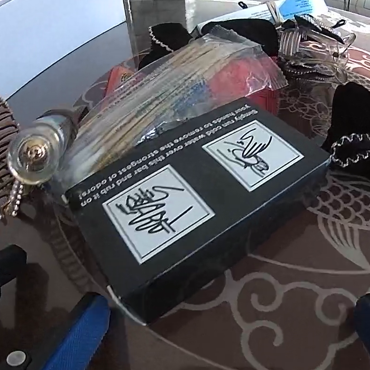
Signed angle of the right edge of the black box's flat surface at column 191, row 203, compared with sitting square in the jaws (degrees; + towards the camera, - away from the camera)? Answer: 0
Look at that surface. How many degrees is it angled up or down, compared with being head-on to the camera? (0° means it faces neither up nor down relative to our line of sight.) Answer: 37° up.
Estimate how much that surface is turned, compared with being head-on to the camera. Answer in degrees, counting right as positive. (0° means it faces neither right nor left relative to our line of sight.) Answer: -7
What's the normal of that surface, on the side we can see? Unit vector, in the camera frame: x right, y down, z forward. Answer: (-0.11, -0.65, -0.75)
